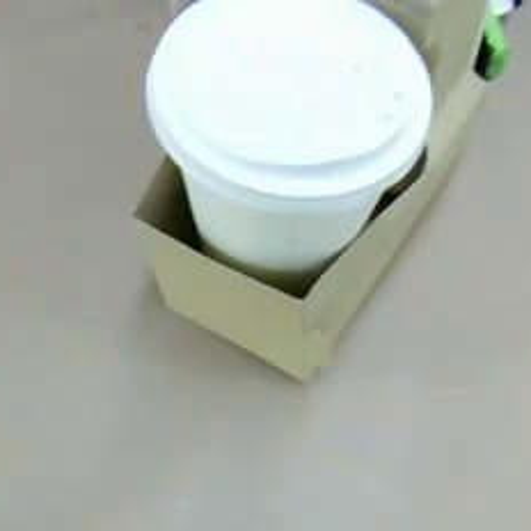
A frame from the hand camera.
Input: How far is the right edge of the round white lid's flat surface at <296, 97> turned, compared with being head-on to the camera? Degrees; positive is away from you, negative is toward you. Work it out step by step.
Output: Normal (right, down, forward): x=0.06, y=-0.34, z=-0.94
Result: 6
